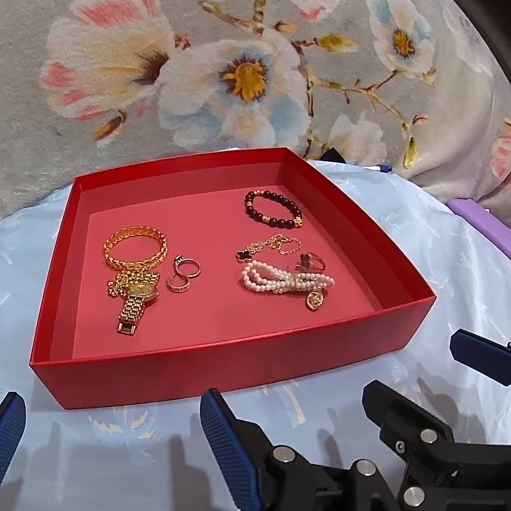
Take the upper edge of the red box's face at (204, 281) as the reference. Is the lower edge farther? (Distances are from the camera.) no
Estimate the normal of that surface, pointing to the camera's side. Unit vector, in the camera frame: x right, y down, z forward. (0.09, -0.79, -0.61)
